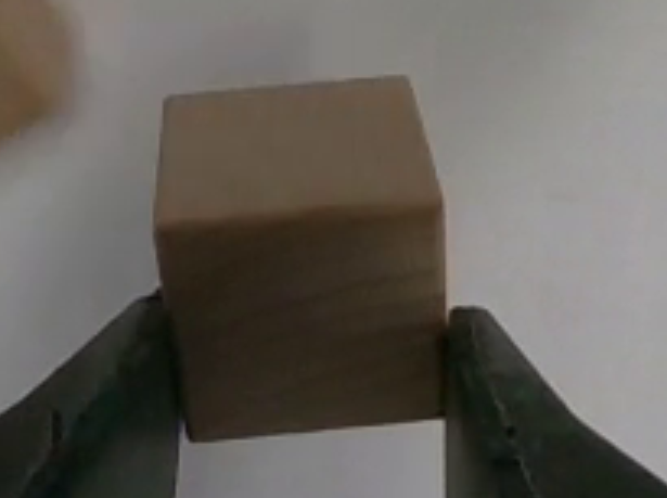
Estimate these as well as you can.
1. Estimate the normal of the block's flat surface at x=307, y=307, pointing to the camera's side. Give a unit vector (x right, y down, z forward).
[0.06, 0.50, -0.86]
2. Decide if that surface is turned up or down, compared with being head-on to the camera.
Down.
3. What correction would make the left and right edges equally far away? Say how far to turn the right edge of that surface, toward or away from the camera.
Turn it toward the camera by 3 deg.
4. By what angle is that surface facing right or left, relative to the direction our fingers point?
Right by 6 deg.
